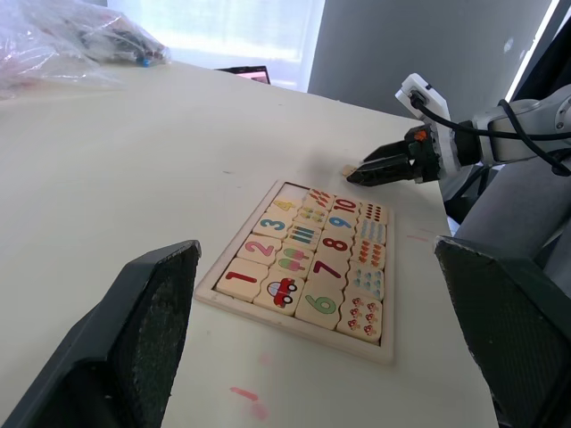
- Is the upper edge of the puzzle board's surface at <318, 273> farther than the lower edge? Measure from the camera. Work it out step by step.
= Normal (right, down, forward): x=0.17, y=-0.83, z=-0.53
Result: yes
